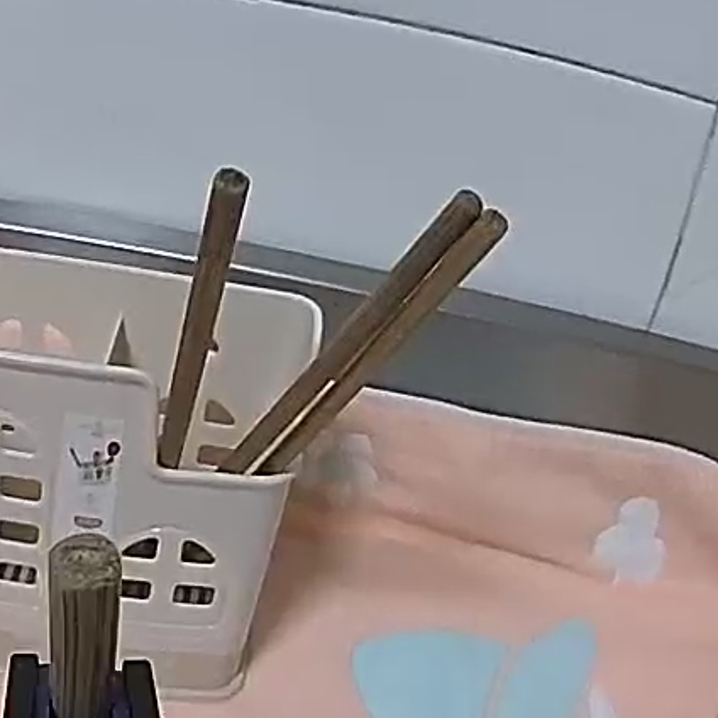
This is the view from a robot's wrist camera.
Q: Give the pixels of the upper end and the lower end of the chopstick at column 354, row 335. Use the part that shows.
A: column 477, row 194 and column 228, row 475
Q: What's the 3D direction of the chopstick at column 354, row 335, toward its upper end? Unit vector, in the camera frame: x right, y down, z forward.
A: x=0.49, y=-0.52, z=-0.70
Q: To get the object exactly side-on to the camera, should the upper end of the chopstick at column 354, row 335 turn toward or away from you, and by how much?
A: Turn it away from me by 45 degrees.
